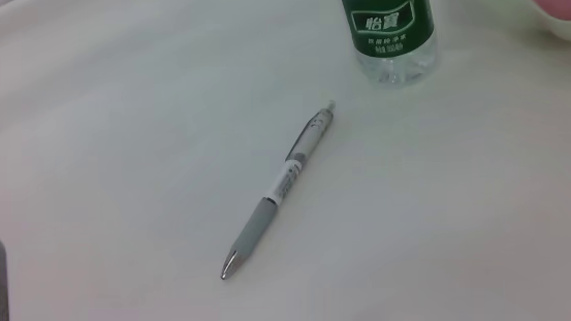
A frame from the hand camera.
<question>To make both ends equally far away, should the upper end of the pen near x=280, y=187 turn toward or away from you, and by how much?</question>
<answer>turn it toward me by 32°</answer>
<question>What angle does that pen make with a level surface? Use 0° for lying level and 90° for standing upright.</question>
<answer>2°</answer>
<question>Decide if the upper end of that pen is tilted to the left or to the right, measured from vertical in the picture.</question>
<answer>right</answer>
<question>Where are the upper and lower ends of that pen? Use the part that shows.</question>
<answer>x=332, y=101 and x=224, y=280</answer>
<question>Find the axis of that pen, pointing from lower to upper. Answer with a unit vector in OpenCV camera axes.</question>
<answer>x=0.44, y=-0.71, z=0.55</answer>
